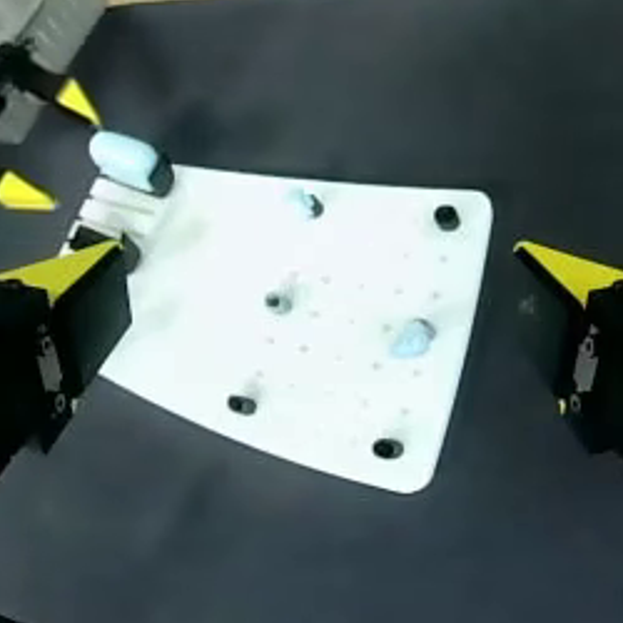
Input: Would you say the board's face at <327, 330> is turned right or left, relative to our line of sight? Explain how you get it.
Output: Normal (right, down, forward): x=-0.39, y=-0.27, z=-0.88
Result: left
